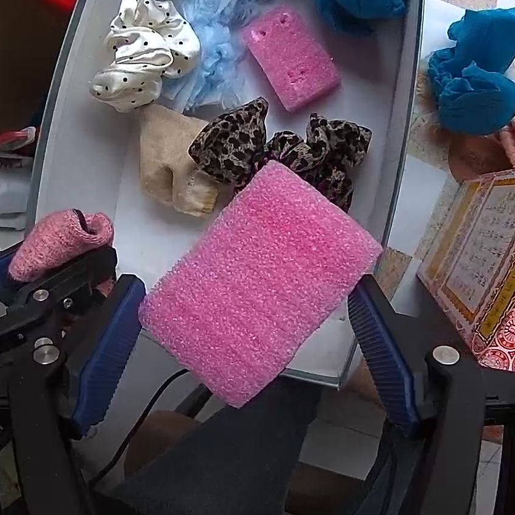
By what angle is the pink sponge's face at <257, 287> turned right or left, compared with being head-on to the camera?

left by 8°

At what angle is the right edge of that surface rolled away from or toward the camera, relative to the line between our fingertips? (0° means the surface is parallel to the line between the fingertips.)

toward by 10°

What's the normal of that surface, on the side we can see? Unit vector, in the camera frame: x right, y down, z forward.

[-0.14, -0.11, -0.98]

